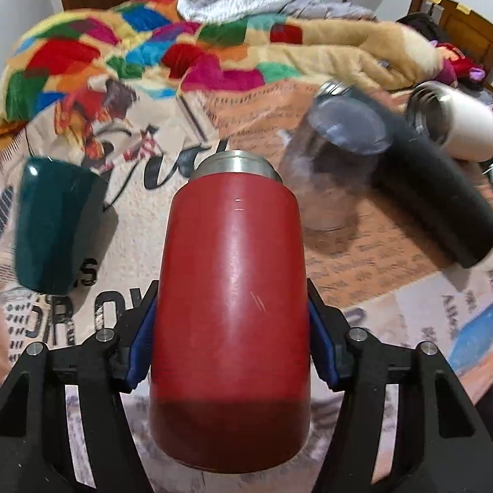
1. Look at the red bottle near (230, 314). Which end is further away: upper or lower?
Upper.
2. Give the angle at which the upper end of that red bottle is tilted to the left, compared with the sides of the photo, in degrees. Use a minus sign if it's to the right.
-3
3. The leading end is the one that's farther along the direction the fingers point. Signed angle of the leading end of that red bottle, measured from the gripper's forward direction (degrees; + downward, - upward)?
-45
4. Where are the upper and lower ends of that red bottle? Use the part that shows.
(238, 151) and (222, 472)
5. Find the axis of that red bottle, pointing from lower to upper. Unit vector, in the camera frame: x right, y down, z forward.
[0.02, -0.91, 0.41]
